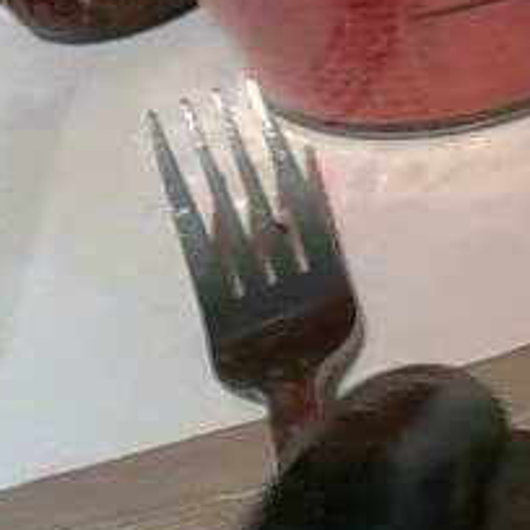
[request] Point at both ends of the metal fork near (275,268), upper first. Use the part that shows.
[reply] (260,83) and (291,450)
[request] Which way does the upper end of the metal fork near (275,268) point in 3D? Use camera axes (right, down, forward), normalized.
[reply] (-0.04, -0.60, 0.80)
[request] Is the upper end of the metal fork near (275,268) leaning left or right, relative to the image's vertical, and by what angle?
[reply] 5° left.
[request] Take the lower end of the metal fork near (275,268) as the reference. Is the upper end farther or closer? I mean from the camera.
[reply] Farther.
